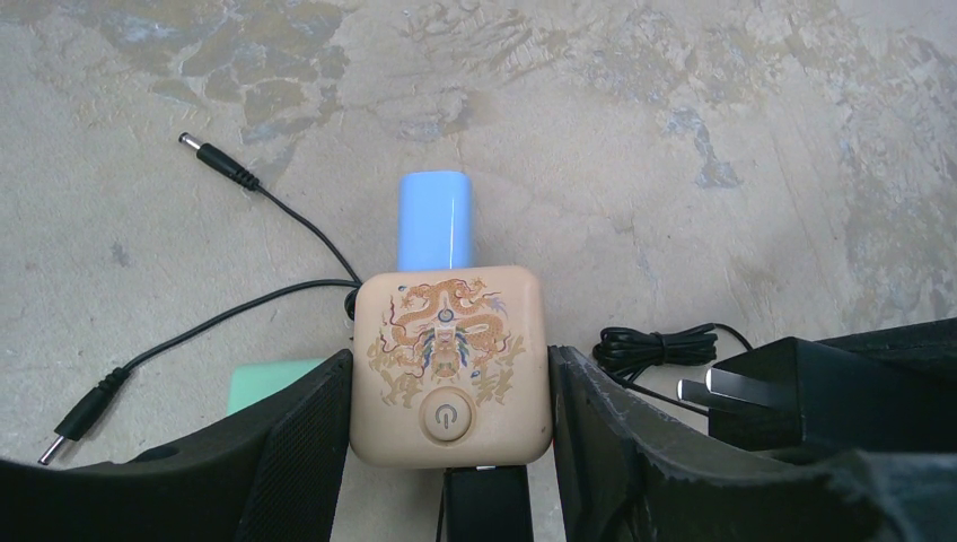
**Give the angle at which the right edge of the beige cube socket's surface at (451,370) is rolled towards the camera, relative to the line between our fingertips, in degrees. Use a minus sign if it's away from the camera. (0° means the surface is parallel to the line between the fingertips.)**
4

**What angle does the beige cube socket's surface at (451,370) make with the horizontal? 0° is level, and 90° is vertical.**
18°

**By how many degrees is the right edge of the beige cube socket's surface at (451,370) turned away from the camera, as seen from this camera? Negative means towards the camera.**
-7

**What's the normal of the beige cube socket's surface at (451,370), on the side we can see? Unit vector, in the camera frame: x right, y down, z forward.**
x=-0.06, y=-0.31, z=-0.95

